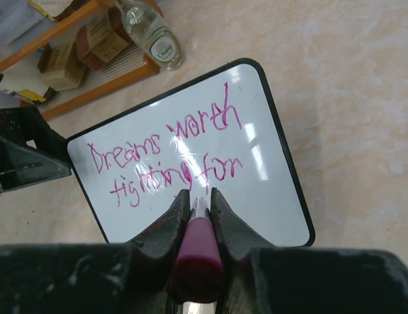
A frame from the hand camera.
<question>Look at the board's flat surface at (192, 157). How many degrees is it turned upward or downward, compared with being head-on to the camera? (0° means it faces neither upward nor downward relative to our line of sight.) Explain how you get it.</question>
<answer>Normal (right, down, forward): x=-0.34, y=0.24, z=-0.91
Result: Downward by 15 degrees.</answer>
